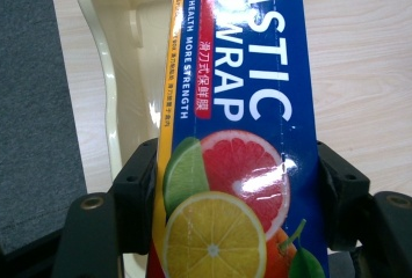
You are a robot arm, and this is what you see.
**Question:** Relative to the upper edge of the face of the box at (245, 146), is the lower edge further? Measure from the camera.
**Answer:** no

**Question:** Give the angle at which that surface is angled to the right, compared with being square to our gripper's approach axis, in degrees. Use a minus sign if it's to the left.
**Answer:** 3

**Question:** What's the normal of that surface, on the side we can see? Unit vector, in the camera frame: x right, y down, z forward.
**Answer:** x=0.05, y=-0.28, z=-0.96

